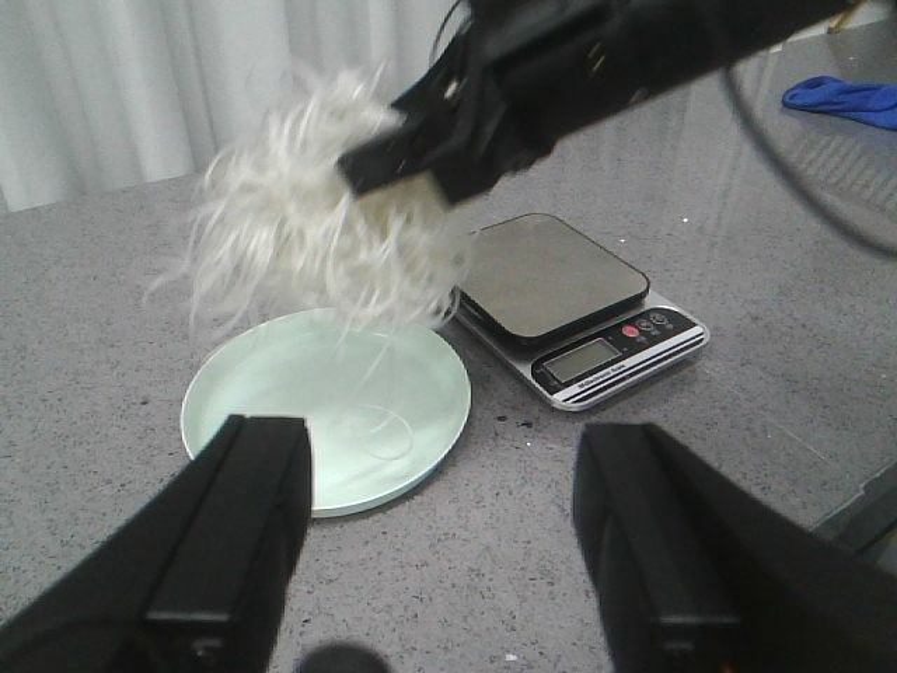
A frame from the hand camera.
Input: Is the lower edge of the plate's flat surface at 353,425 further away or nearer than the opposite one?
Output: Nearer.
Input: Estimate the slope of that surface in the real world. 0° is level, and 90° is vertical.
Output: 4 deg.
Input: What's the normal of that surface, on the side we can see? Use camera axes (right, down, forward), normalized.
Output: x=0.00, y=-0.82, z=-0.58
